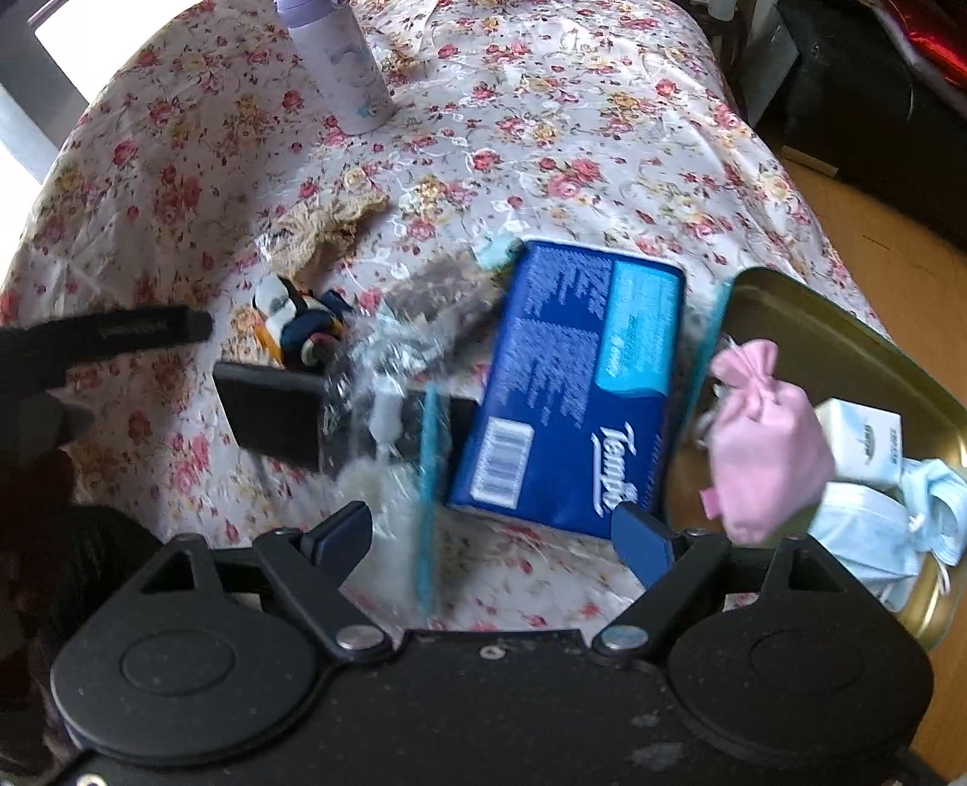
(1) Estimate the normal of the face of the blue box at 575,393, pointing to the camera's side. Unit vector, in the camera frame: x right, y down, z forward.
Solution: [-0.13, -0.31, -0.94]
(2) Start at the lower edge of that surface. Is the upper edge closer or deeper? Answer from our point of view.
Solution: deeper
